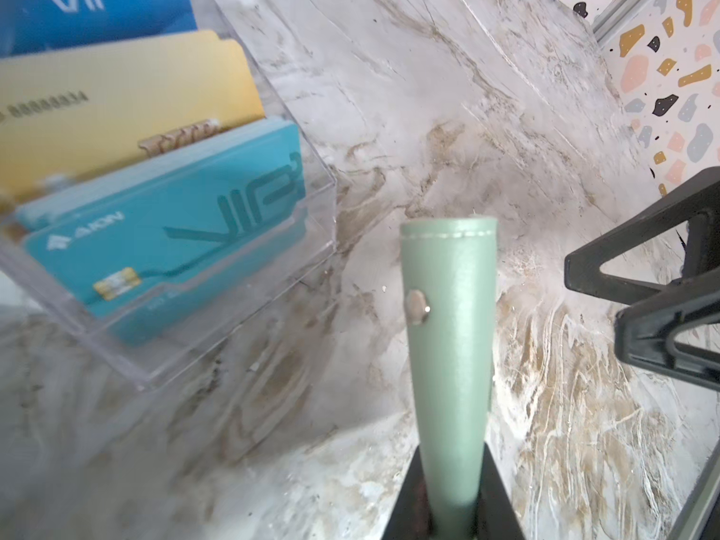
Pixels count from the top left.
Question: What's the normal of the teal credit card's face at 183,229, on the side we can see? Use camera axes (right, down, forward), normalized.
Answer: x=0.74, y=0.48, z=-0.46

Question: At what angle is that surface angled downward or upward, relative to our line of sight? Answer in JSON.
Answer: {"direction": "down", "degrees": 29}

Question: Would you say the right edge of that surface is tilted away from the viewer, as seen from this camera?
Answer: Yep.

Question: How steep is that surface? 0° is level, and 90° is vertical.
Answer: 60 degrees.

